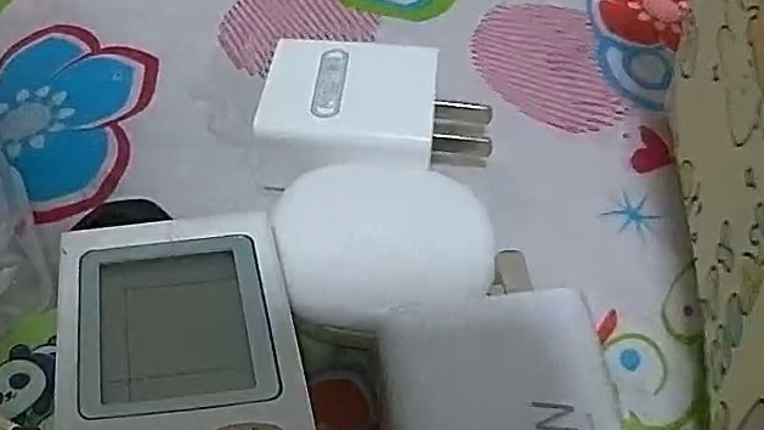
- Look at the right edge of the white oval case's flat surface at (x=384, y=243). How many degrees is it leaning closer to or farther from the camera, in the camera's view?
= 0°
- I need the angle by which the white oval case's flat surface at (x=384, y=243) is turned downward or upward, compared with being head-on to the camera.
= 33° up
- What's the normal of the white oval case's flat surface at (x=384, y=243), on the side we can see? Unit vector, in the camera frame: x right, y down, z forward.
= x=0.00, y=-0.57, z=-0.82
